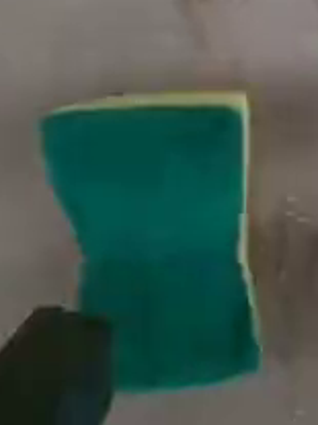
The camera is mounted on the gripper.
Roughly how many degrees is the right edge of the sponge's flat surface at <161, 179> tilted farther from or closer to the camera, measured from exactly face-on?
11 deg closer
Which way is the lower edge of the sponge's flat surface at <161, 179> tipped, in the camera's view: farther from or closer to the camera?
Farther
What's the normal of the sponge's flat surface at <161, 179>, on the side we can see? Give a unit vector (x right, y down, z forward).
x=-0.18, y=0.37, z=-0.91
